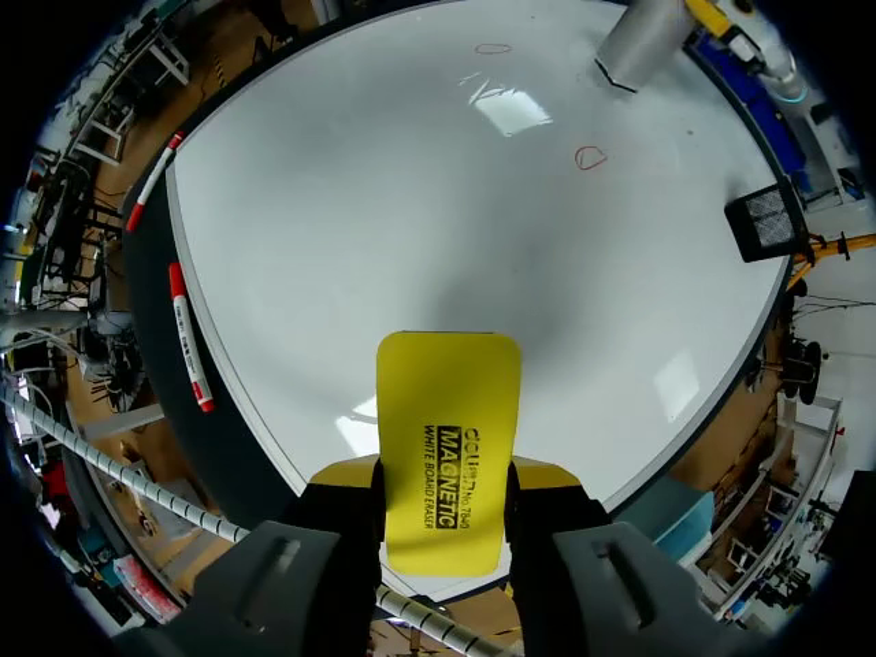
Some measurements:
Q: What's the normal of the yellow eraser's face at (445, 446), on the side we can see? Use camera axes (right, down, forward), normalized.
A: x=0.00, y=-0.10, z=-0.99
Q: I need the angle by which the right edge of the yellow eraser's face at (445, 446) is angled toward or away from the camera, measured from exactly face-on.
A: 2 degrees away
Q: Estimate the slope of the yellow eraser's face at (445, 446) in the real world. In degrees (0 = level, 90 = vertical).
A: 6 degrees
